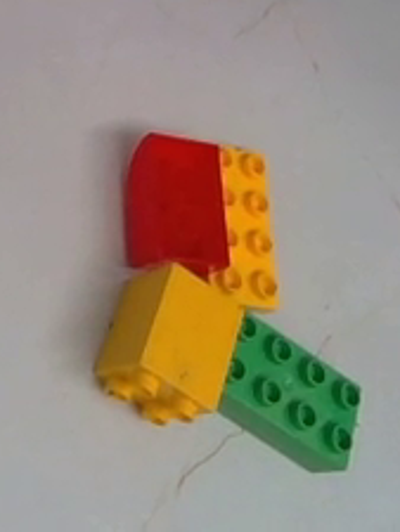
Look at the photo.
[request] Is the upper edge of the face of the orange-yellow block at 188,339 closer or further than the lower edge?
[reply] further
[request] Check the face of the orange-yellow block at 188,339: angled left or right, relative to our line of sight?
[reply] right
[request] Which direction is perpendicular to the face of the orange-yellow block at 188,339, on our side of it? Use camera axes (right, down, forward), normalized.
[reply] [0.55, -0.20, -0.81]
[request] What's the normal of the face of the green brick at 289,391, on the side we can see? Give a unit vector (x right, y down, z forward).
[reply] [0.57, -0.16, -0.80]
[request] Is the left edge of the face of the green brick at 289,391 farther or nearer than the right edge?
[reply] nearer
